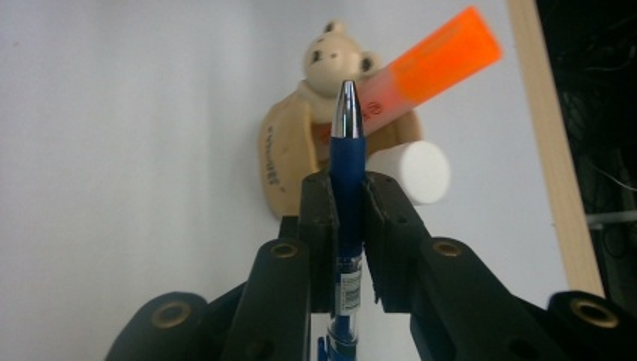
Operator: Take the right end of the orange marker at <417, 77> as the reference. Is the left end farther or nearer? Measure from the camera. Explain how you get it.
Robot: Ends: left <355, 116>; right <490, 31>
Axis, right to left (right, down, forward): (-0.62, 0.31, 0.72)
Result: farther
